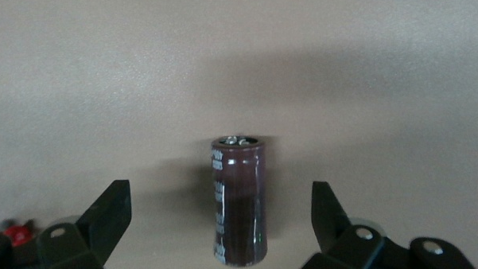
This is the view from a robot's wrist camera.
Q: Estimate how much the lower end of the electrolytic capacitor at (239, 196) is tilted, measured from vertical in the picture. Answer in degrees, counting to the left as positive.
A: -2
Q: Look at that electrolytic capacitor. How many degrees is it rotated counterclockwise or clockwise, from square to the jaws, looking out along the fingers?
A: 1° counterclockwise
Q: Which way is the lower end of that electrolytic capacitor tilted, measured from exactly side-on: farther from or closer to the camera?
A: farther from the camera
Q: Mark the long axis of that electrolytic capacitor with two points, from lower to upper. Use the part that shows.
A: (242, 265) and (236, 136)
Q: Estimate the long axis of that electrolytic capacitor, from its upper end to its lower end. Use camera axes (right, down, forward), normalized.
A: (0.04, 0.98, 0.21)
